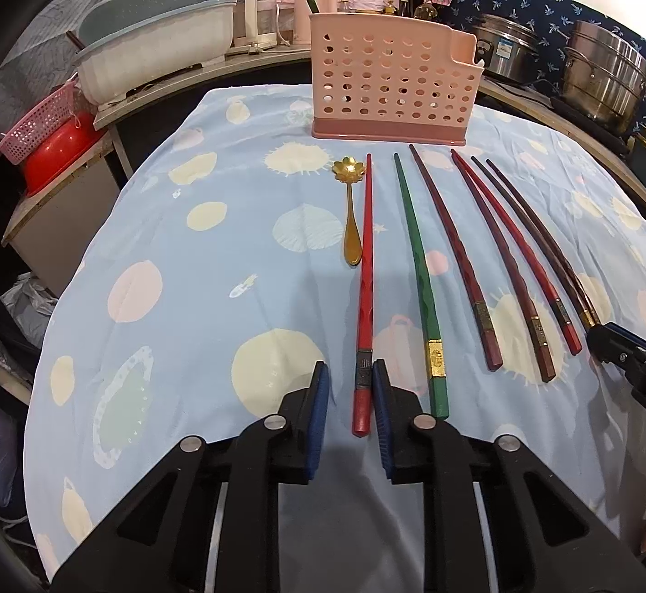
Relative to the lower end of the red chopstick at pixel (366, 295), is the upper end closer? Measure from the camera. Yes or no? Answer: No
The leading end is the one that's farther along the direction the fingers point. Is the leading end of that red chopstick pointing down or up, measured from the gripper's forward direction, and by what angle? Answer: 39 degrees up
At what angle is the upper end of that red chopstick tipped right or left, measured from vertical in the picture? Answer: 2 degrees right
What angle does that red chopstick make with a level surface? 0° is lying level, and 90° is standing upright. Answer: 1 degree
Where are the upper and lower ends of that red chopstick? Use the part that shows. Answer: (369, 153) and (360, 436)
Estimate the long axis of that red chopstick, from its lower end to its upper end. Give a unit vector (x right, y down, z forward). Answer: (0.12, -0.81, 0.58)
